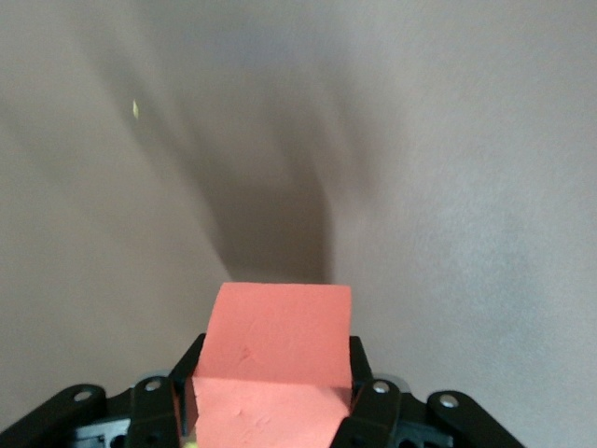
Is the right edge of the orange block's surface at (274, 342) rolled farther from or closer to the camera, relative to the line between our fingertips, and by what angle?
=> Farther by 1 degree.
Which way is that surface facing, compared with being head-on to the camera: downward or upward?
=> Up.
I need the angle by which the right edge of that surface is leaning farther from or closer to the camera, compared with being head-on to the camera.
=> Closer by 3 degrees.
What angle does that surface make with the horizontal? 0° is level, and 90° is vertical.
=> 88 degrees.
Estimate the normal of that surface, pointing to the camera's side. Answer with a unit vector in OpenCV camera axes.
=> (0.00, -0.90, -0.44)
